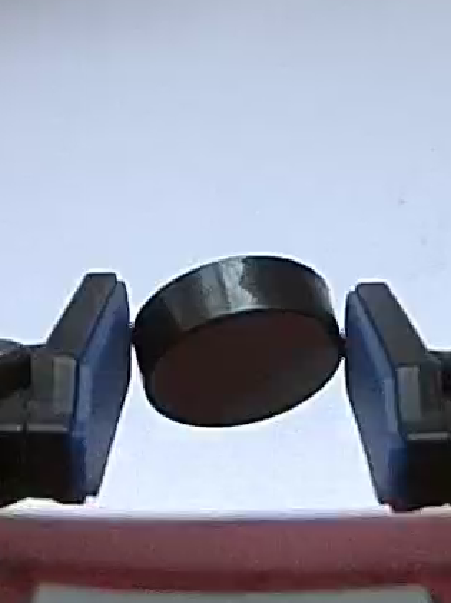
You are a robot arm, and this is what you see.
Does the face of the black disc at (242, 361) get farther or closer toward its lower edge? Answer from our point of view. Farther
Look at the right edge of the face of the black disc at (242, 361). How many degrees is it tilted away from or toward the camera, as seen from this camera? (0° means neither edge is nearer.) Away by 5°
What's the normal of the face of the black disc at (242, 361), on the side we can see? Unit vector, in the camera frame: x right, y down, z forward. x=0.06, y=0.62, z=-0.78
